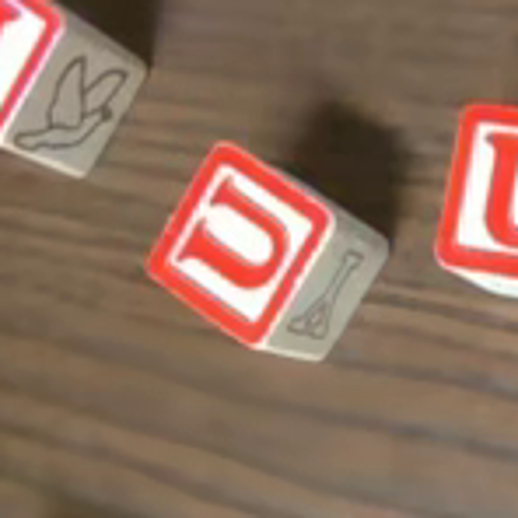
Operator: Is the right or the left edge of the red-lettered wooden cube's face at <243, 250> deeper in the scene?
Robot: the left edge
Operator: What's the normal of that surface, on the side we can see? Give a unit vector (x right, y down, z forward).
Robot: (-0.46, -0.17, -0.87)
